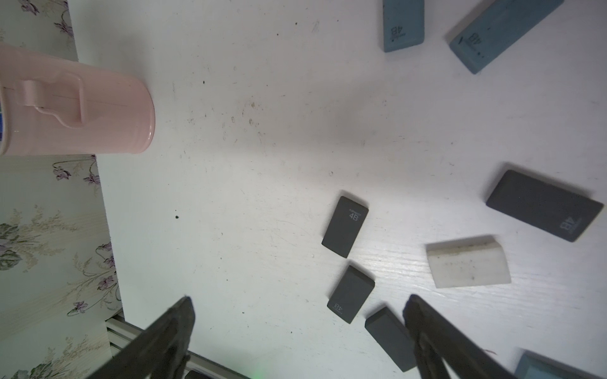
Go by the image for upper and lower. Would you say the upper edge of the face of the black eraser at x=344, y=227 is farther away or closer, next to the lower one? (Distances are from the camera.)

closer

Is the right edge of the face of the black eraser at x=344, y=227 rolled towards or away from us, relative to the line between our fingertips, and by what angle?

25 degrees towards

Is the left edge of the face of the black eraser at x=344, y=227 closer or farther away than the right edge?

farther away

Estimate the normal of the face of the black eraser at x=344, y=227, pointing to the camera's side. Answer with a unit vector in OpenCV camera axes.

[-0.41, 0.15, -0.90]

